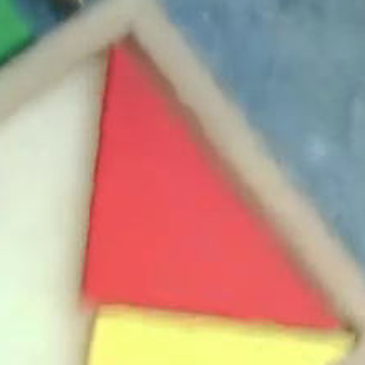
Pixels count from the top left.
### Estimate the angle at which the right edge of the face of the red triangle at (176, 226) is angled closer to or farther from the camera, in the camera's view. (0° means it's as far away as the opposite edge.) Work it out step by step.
Normal (right, down, forward): x=0.12, y=-0.10, z=-0.99
Result: 7° farther

